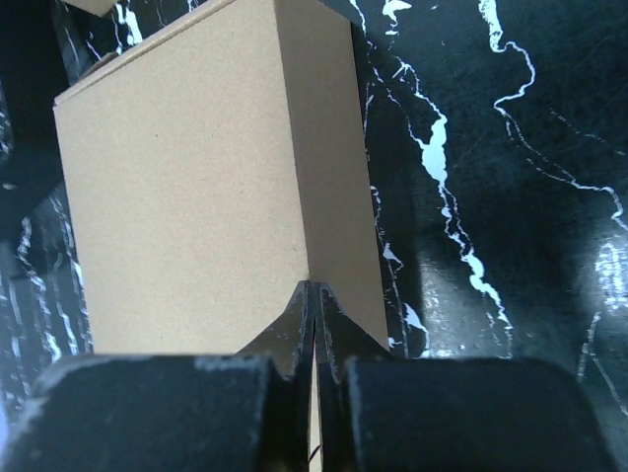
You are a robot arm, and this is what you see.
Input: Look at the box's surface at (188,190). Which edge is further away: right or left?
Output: the left edge
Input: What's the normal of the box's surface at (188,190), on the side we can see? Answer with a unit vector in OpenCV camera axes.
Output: [-0.55, 0.12, -0.83]
